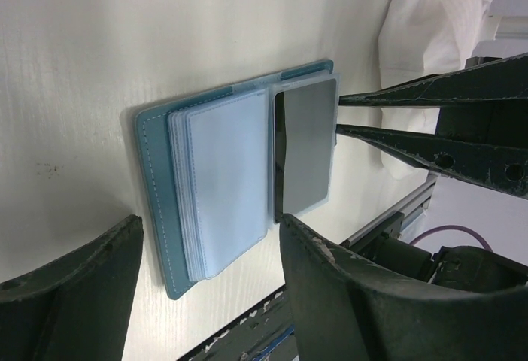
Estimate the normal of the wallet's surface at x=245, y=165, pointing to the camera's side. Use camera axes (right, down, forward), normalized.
x=0.73, y=0.29, z=-0.62
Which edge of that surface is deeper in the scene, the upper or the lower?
Lower
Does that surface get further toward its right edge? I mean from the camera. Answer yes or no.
Yes
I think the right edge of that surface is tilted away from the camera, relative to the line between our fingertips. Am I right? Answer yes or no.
Yes
